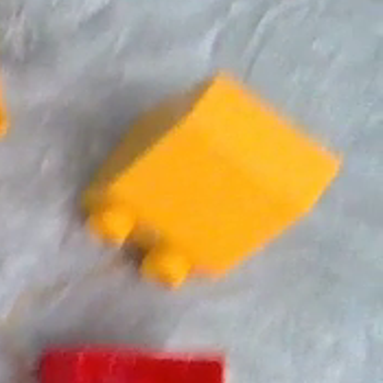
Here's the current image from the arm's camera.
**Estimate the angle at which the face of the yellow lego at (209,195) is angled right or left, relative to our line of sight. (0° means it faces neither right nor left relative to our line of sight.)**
right by 1 degree

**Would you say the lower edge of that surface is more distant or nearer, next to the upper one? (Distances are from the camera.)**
more distant

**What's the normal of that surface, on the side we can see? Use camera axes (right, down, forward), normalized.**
[0.01, 0.41, -0.91]

